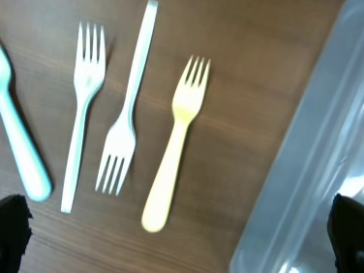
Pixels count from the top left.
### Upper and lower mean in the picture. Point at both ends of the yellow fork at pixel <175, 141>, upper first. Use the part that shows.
<198, 57> and <151, 232>

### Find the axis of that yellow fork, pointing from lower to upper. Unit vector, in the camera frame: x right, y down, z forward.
[0.26, -0.96, -0.12]

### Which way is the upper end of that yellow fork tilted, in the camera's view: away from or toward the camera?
Toward

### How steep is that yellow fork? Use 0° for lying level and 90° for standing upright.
1°

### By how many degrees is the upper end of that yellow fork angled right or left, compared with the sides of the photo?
Right by 15°

